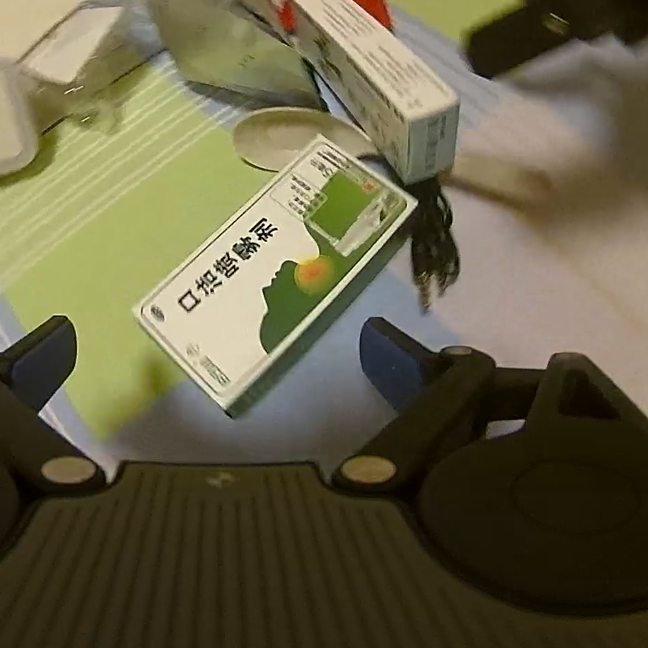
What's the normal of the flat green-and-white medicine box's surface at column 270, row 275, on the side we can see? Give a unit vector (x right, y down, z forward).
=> x=0.04, y=-0.26, z=-0.96
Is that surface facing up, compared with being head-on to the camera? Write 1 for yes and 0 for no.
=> 1
